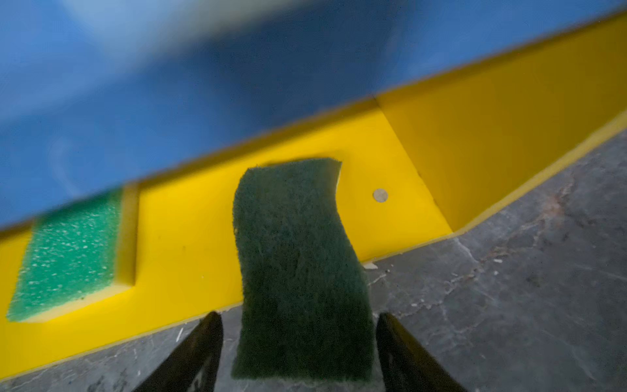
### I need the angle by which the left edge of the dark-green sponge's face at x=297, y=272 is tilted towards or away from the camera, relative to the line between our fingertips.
8° away from the camera

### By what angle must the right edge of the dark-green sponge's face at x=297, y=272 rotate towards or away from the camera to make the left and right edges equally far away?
turn it 8° away from the camera

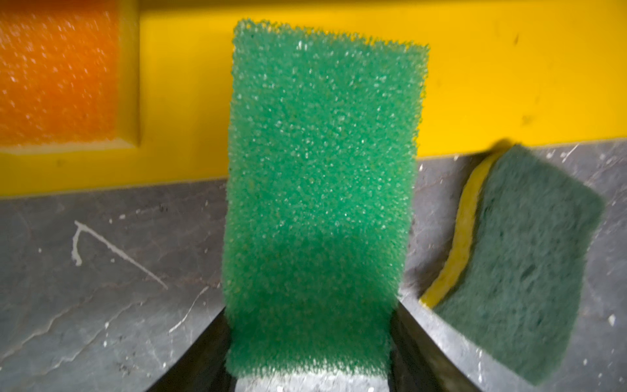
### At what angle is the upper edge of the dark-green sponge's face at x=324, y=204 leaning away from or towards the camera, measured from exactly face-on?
6° towards the camera

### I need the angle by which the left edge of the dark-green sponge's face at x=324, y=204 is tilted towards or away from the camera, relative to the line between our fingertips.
5° towards the camera

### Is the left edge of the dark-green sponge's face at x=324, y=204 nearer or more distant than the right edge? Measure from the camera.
nearer

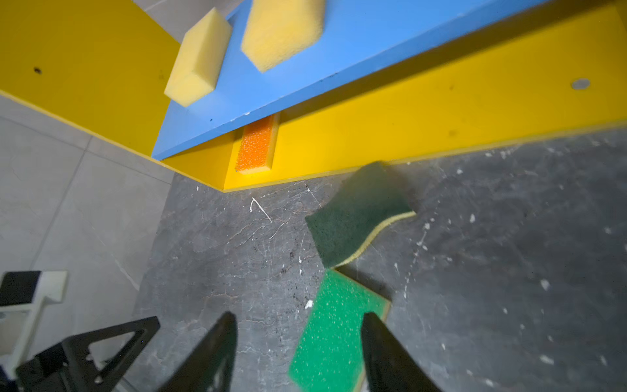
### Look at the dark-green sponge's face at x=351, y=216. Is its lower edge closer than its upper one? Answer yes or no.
yes

